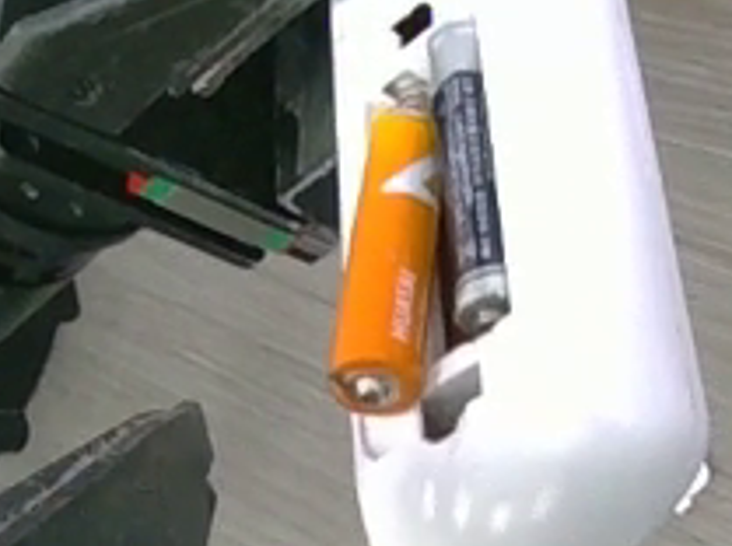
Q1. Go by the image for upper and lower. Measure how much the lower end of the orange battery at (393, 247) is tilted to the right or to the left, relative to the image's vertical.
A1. 6° to the left

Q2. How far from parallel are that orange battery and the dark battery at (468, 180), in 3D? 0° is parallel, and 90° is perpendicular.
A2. 8°

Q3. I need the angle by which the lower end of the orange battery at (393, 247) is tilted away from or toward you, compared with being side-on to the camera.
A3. 36° toward me

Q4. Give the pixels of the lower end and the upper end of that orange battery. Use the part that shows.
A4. (376, 415) and (411, 78)

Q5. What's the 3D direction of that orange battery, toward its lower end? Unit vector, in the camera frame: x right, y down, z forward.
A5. [-0.09, 0.82, -0.57]

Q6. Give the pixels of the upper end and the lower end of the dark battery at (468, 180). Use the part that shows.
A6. (451, 21) and (485, 336)

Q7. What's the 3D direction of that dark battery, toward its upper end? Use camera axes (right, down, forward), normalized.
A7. [-0.05, -0.83, 0.55]

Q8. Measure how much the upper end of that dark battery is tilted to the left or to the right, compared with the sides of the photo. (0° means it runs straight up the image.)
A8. 6° to the left

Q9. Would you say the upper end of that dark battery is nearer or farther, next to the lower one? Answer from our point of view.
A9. farther

